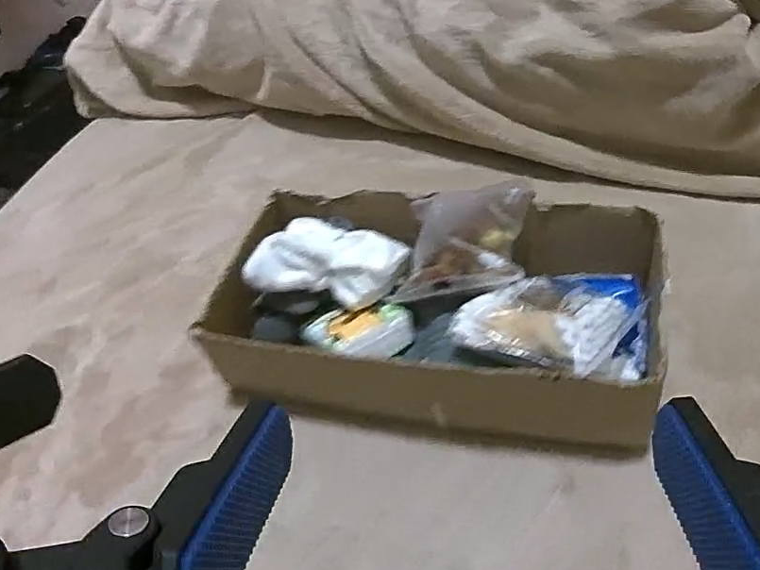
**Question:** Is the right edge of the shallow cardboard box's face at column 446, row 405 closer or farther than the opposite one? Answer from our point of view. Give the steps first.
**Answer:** Normal (right, down, forward): x=-0.29, y=0.76, z=-0.58
Result: closer

